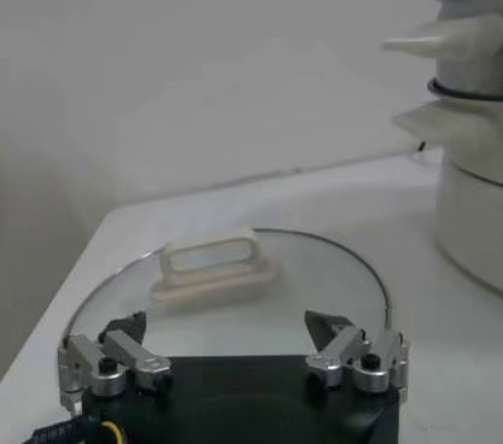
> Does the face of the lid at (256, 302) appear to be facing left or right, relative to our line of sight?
left
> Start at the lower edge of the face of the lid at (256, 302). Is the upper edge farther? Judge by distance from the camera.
yep
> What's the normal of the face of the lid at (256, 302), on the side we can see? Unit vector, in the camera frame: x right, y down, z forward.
[-0.13, -0.90, -0.42]
